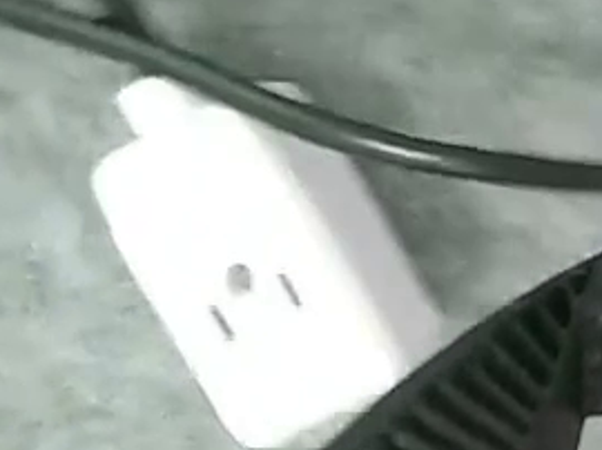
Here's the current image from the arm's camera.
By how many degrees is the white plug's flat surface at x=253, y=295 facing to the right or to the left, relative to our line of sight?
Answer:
29 degrees left.
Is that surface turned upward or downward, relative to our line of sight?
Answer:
Down.
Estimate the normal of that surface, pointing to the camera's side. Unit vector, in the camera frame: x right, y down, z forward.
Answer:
[-0.43, 0.24, -0.87]
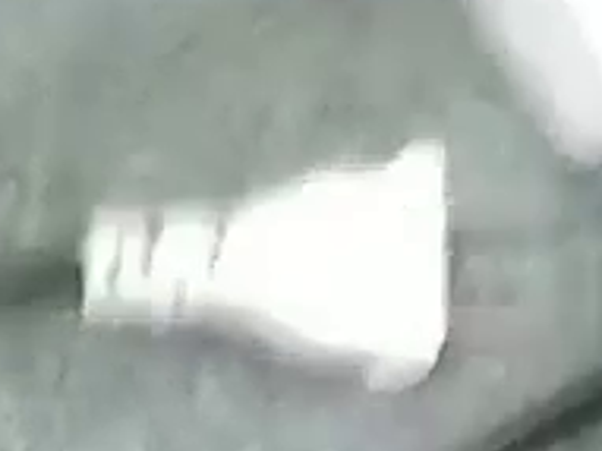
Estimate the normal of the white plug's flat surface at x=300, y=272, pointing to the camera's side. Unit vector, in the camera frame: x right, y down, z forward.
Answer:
[0.27, -0.27, -0.93]
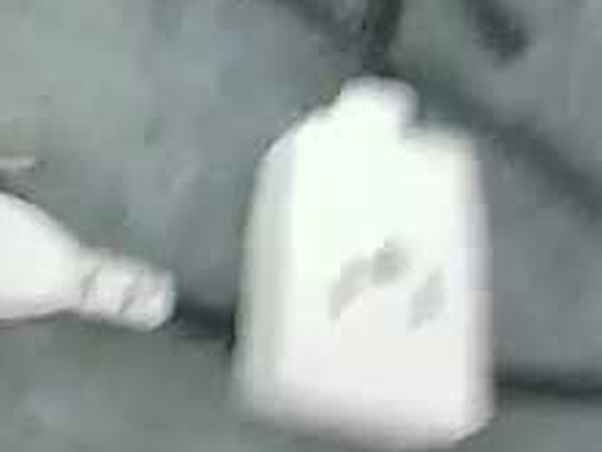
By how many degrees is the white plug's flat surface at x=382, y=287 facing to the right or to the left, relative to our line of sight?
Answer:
24 degrees right.
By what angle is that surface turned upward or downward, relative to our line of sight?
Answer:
14 degrees up.
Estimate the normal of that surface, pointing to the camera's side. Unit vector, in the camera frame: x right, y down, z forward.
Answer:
[0.35, -0.26, -0.90]
